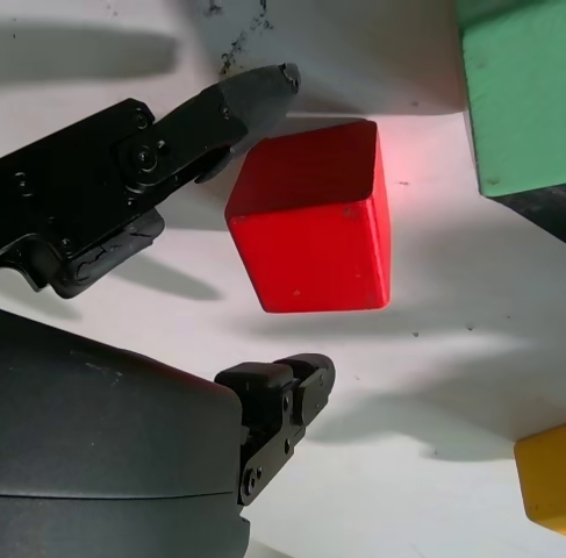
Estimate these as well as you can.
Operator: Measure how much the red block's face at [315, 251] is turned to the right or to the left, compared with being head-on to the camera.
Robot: to the left by 10°
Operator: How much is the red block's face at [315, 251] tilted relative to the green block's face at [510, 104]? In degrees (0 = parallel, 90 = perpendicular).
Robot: 5°
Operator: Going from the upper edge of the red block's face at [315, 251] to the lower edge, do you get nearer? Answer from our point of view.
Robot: no
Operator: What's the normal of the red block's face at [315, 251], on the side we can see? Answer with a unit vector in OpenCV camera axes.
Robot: [-0.19, 0.65, -0.73]
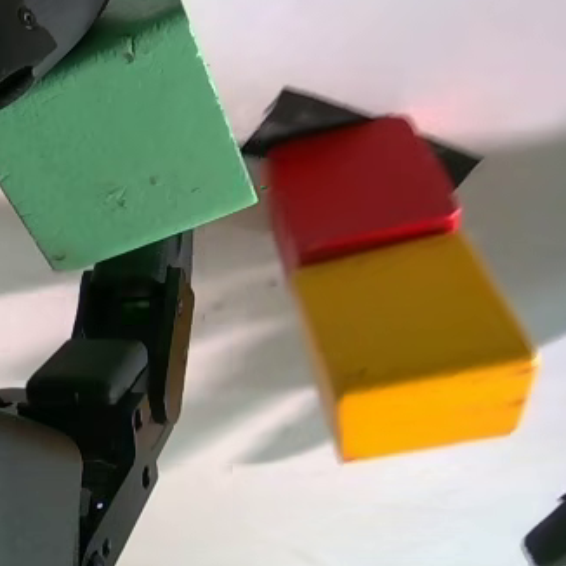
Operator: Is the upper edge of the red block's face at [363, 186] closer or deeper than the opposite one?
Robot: deeper
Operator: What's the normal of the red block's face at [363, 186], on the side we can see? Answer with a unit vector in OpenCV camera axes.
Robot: [-0.07, -0.60, -0.80]
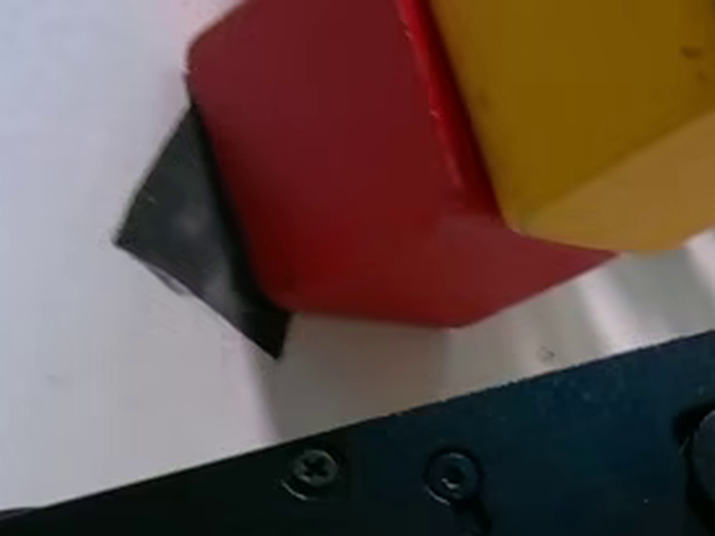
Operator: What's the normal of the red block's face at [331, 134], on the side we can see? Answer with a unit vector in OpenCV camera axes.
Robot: [-0.72, -0.06, -0.70]
